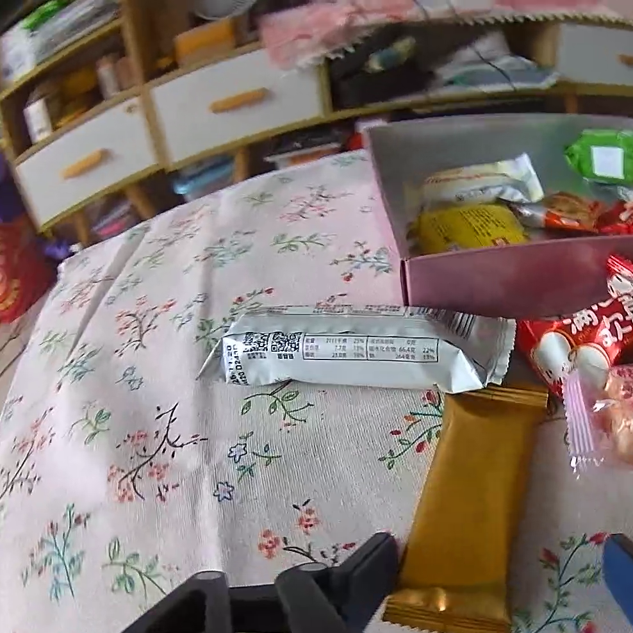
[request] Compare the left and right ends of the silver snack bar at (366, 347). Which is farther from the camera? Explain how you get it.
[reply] Ends: right (513, 352); left (220, 349)
Axis, left to right (right, down, forward): [0.93, 0.00, -0.38]
Result: Left
